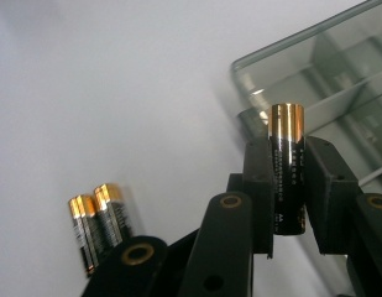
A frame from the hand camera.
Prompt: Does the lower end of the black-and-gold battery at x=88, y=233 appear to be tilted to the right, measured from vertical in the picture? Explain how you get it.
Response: Ends: lower x=98, y=272; upper x=79, y=195
Result: yes

